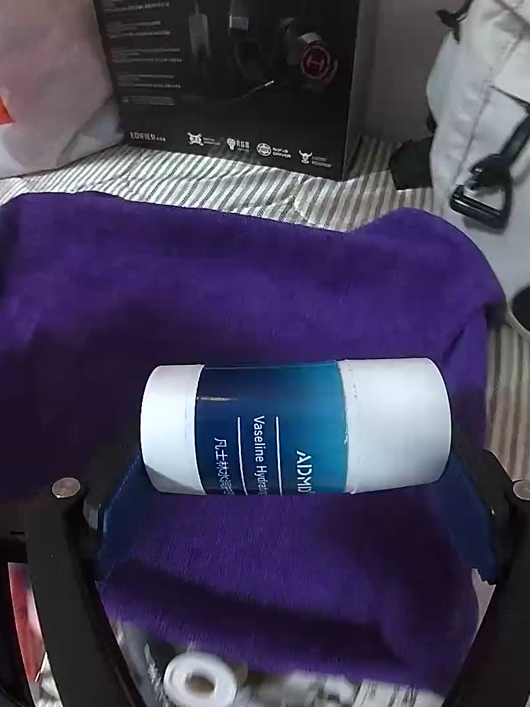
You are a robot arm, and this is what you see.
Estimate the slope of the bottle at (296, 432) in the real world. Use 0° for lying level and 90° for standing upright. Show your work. Ends: left (140, 430); right (451, 421)
Axis, right to left (right, down, forward): x=-1.00, y=0.02, z=0.04
Up: x=-0.05, y=-0.50, z=-0.87
Result: 1 degree
